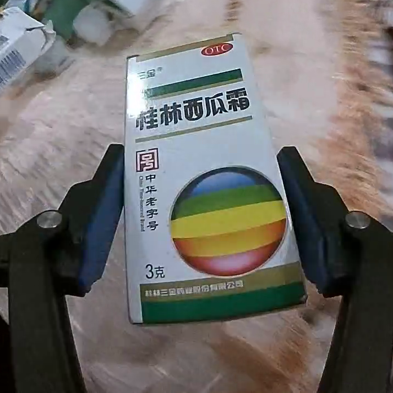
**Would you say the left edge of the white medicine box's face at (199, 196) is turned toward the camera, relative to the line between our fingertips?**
no

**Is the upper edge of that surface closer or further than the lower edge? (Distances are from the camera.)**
further

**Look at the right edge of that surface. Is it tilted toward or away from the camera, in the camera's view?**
toward the camera

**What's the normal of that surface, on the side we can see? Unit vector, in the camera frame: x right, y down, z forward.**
x=-0.16, y=-0.34, z=-0.93

